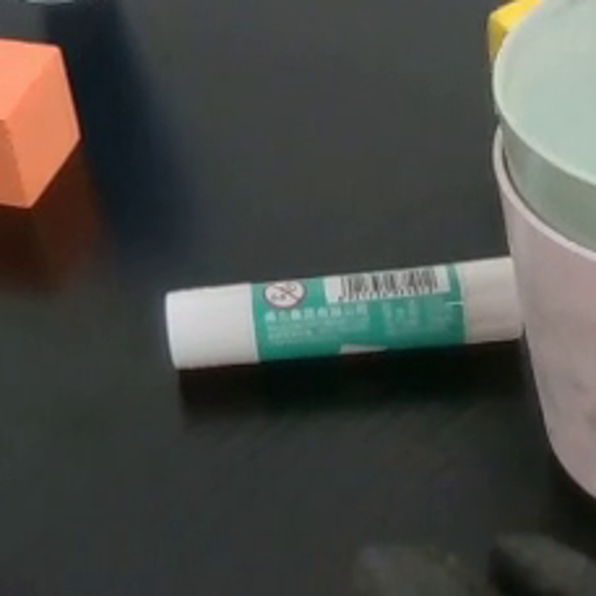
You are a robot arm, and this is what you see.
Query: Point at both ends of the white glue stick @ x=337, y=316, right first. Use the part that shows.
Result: x=518, y=297 and x=167, y=335
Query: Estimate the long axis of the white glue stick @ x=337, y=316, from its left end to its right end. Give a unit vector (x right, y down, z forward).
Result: x=0.99, y=-0.12, z=-0.07
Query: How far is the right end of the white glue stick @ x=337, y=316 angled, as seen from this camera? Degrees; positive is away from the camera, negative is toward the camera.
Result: -3
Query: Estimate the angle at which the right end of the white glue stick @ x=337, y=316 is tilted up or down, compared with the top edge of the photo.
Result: 6 deg up
